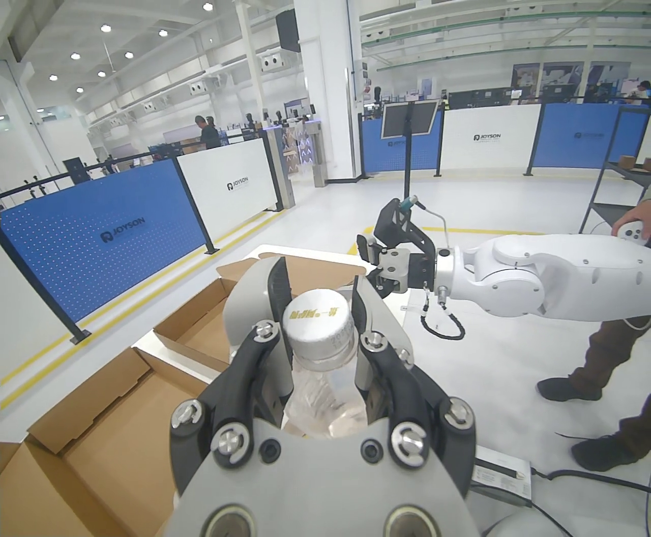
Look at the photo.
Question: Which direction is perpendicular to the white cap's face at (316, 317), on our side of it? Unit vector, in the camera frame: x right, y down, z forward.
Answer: [-0.18, -0.71, -0.69]

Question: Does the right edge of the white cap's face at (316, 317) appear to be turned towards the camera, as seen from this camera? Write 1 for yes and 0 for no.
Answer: 1

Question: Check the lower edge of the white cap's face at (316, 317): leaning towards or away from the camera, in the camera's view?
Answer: towards

